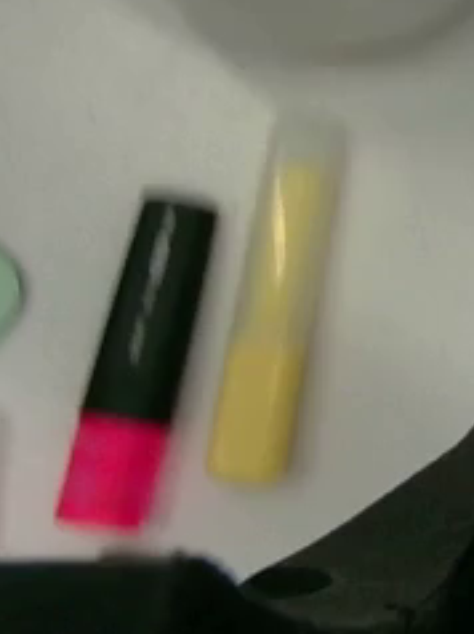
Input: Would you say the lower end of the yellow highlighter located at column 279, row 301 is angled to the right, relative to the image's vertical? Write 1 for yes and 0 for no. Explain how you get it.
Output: Ends: lower column 243, row 485; upper column 314, row 123
Result: 0
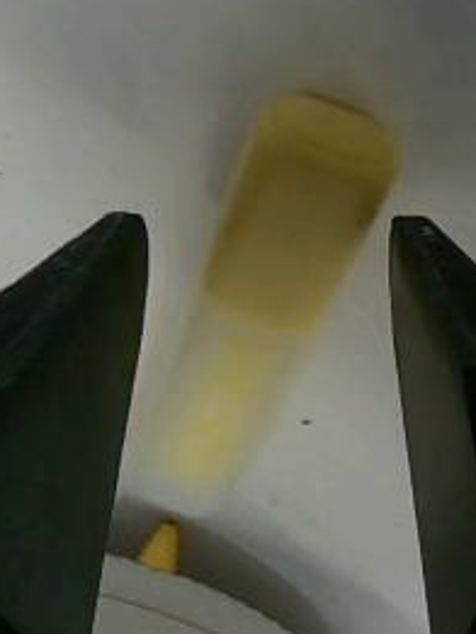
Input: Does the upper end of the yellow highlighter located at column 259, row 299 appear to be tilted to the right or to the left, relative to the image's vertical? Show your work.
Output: Ends: upper column 343, row 105; lower column 170, row 506
Result: To the right
